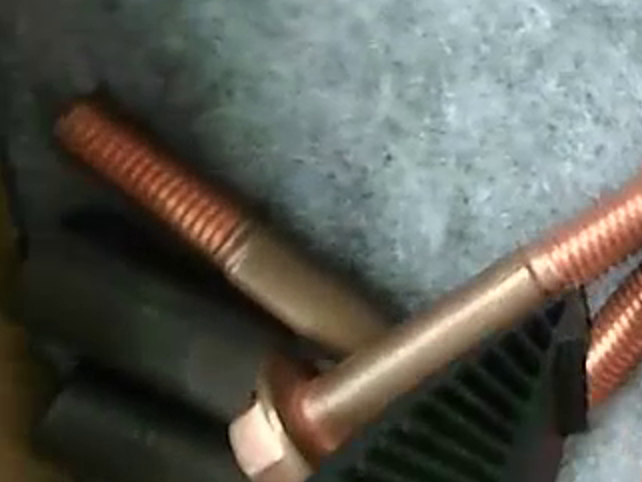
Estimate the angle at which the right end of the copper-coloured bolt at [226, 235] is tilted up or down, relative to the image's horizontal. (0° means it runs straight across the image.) 38° down.
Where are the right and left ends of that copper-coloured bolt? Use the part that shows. [370, 346] and [65, 111]
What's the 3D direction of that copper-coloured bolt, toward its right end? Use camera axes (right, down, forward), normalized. [0.76, 0.65, 0.05]
